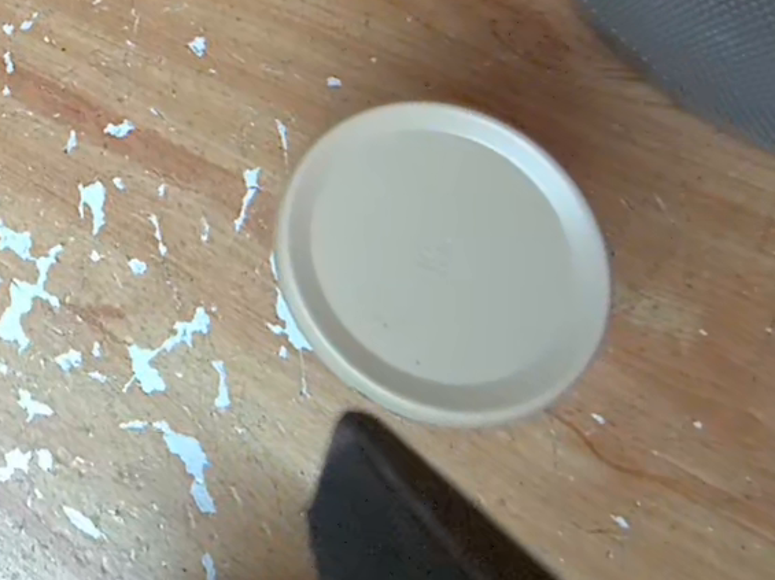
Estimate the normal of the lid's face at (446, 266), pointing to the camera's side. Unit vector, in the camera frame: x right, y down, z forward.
(0.05, 0.09, -1.00)
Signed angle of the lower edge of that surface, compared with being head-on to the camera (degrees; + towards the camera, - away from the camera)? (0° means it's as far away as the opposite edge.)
-4
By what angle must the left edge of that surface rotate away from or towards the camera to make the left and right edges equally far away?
turn it 6° away from the camera
